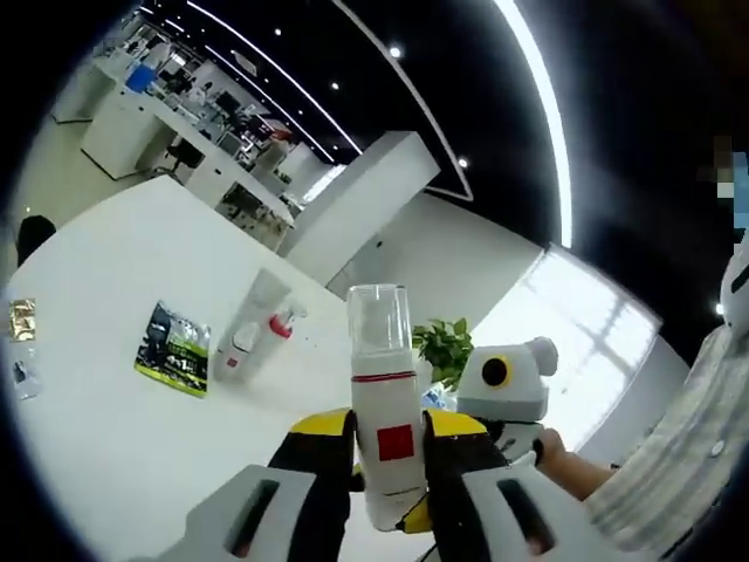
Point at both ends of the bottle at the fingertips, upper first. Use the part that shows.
x=380, y=285 and x=396, y=529
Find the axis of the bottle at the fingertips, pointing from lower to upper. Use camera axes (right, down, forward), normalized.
(-0.05, -0.97, 0.22)
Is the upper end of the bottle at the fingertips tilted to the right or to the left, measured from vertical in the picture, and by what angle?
4 deg to the left.
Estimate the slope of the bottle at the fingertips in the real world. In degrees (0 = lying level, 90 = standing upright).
41 deg.
